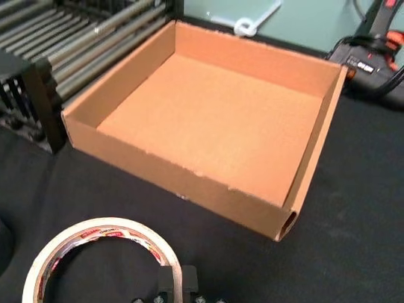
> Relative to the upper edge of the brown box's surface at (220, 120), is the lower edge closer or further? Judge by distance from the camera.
Closer.
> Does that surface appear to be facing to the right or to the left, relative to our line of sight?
Right.
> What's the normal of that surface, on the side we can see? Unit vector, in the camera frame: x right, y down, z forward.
[0.09, -0.69, -0.72]
